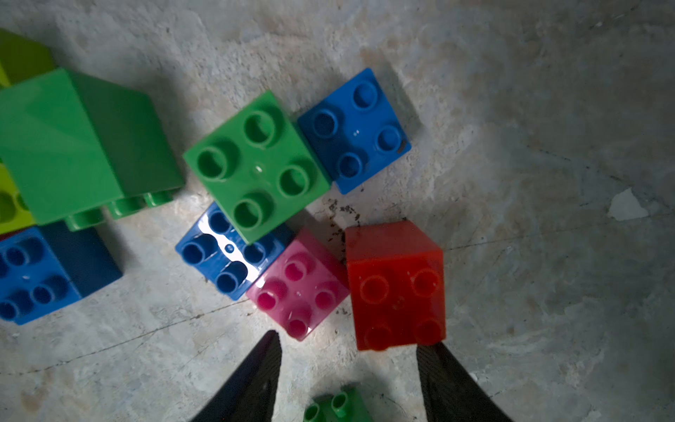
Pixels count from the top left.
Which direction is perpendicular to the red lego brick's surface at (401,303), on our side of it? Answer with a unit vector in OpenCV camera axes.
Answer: x=-0.02, y=0.18, z=-0.98
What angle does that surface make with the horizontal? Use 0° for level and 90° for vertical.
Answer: 3°.
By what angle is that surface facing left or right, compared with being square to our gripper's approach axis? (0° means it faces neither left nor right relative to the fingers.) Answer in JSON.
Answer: {"direction": "right", "degrees": 1}
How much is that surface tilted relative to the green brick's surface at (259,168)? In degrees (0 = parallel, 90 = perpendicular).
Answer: 6°.
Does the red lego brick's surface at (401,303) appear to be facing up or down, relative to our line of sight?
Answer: Down.
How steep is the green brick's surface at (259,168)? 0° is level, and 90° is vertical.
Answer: 3°.
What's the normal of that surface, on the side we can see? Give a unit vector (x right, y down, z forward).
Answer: x=0.08, y=0.22, z=-0.97
